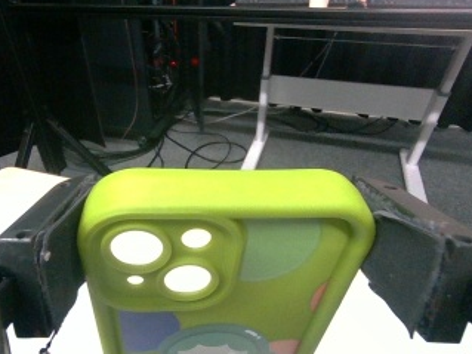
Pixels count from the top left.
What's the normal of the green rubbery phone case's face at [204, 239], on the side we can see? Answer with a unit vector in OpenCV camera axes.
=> (0.19, 0.51, -0.84)
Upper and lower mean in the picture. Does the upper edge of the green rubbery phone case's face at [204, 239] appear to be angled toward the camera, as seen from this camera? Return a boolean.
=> True
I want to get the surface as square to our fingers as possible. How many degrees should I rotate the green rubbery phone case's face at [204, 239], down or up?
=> Turn it up by 13°.
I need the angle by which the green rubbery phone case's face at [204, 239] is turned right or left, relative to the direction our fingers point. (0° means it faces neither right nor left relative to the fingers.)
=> Right by 3°.
